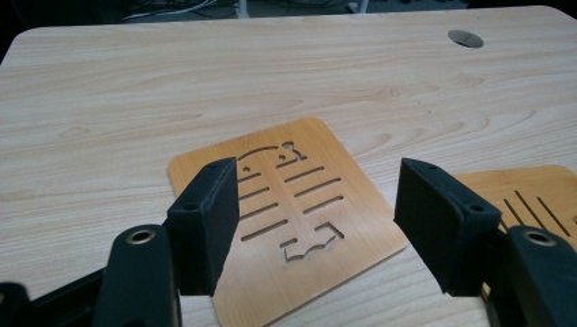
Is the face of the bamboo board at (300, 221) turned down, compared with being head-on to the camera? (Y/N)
N

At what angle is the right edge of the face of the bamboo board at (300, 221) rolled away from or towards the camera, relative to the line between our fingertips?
away from the camera by 6°

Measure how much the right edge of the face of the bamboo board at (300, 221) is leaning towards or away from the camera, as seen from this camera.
away from the camera by 8°

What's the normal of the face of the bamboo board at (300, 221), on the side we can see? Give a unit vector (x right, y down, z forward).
(0.10, -0.62, -0.78)

